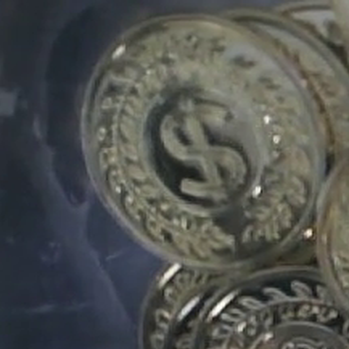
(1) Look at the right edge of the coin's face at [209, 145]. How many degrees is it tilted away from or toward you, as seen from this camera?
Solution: 24° toward
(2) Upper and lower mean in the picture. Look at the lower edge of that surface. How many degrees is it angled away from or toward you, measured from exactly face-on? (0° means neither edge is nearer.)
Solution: 4° away
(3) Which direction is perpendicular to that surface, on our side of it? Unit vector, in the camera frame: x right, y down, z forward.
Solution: x=-0.44, y=0.10, z=-0.89
